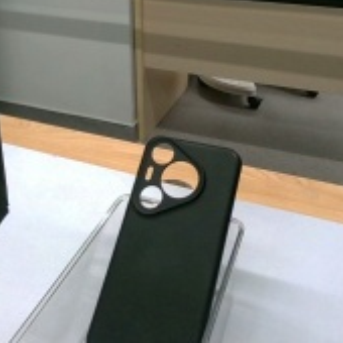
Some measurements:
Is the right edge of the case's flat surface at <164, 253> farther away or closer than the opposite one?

Closer.

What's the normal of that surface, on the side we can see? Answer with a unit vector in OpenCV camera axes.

x=-0.19, y=-0.30, z=-0.93

